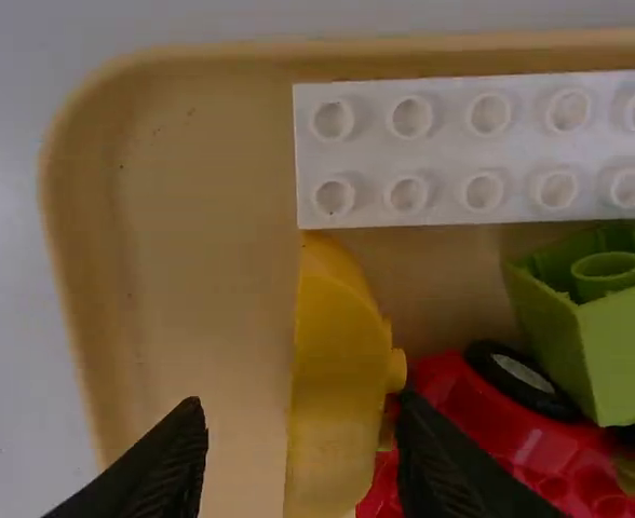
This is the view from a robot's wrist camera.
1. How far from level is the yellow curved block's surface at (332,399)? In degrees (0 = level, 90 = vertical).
3 deg
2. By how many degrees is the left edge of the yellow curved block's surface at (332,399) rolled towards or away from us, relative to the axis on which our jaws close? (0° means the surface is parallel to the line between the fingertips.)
1 deg away
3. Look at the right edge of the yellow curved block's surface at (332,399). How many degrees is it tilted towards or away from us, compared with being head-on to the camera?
4 deg away
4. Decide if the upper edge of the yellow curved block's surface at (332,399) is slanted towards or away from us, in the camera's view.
towards
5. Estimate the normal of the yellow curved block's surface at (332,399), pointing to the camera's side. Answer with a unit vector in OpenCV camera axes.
(0.03, 0.25, -0.97)
